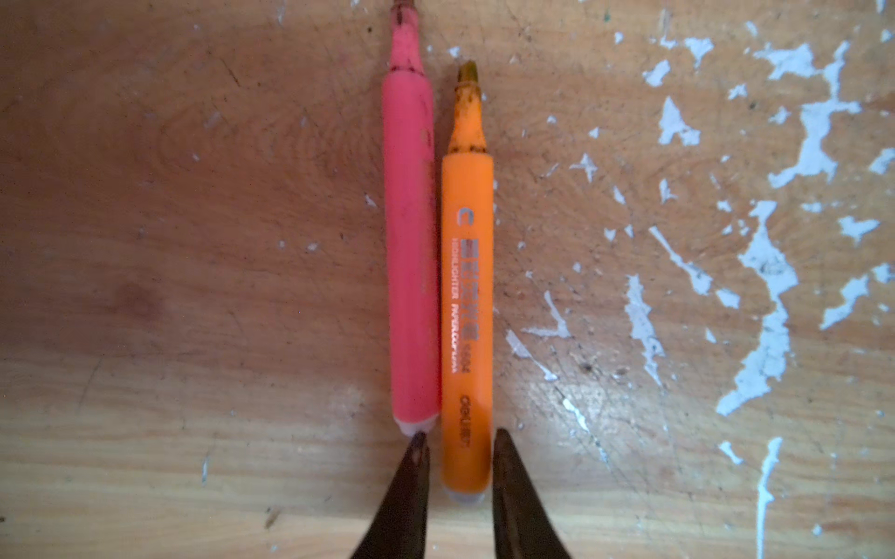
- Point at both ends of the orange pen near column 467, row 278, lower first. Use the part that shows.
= column 465, row 502 and column 470, row 61
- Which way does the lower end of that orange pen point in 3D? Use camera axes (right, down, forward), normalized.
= (-0.01, 1.00, 0.07)
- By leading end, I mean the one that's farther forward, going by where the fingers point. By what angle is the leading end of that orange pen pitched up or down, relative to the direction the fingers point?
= Up by 65 deg.
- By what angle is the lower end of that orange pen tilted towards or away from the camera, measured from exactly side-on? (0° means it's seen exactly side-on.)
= Away from the camera by 5 deg.
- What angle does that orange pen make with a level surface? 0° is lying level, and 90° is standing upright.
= 2 deg.
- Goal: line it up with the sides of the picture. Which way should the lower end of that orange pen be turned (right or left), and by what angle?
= Turn it right by 1 deg.
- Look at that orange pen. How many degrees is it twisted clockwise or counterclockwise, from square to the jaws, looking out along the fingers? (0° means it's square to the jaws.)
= Clockwise by 1 deg.
